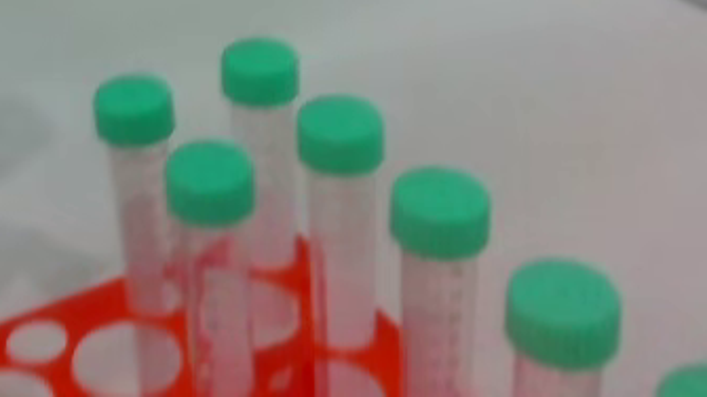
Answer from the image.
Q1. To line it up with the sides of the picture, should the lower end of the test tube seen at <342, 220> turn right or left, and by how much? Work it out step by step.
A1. Ends: lower <348, 351>; upper <336, 96>
Result: Turn it left by 3°

